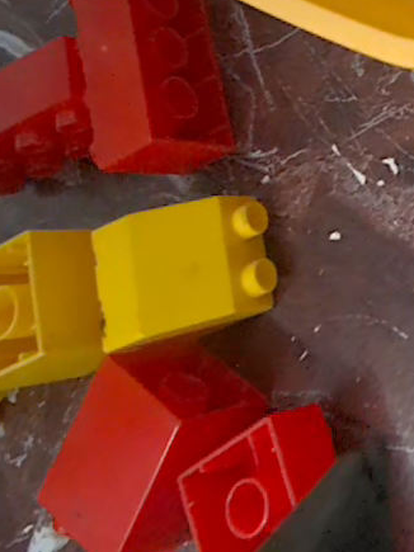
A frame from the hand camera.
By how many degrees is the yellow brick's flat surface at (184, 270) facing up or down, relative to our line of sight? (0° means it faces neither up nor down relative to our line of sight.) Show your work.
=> Normal (right, down, forward): [-0.01, -0.17, -0.98]
Result: 10 degrees up.
